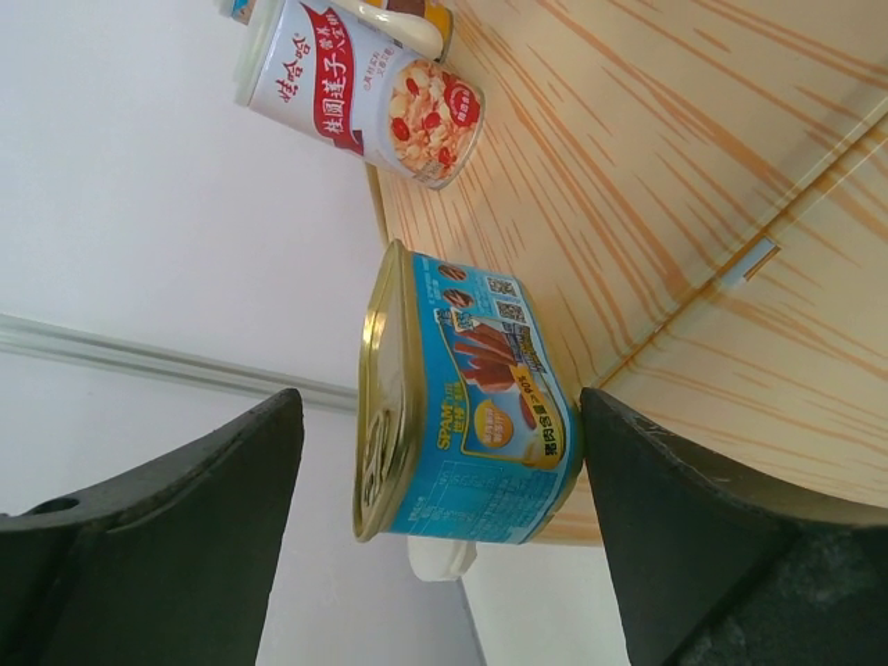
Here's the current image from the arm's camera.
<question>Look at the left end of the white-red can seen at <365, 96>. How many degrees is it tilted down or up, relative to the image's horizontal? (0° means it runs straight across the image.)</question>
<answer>26 deg up.</answer>
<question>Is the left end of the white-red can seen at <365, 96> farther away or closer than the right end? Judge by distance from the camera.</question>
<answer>Closer.</answer>
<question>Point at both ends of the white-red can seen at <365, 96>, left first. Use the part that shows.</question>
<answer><244, 38> and <472, 148></answer>
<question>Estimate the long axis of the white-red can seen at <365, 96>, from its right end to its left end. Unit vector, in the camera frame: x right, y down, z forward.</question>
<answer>x=-0.85, y=-0.25, z=-0.46</answer>
